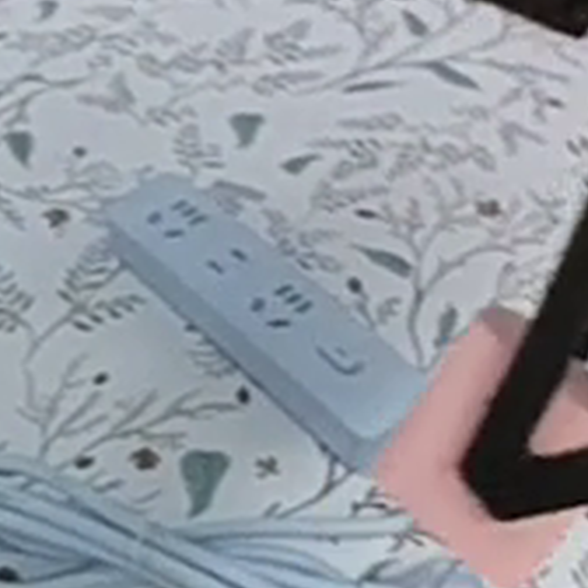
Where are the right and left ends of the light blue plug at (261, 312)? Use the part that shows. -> (395, 439) and (125, 187)
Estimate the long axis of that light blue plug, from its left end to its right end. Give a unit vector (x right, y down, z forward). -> [0.64, 0.58, -0.50]
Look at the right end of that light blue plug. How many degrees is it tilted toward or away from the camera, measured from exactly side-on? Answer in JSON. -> {"direction": "toward", "degrees": 31}
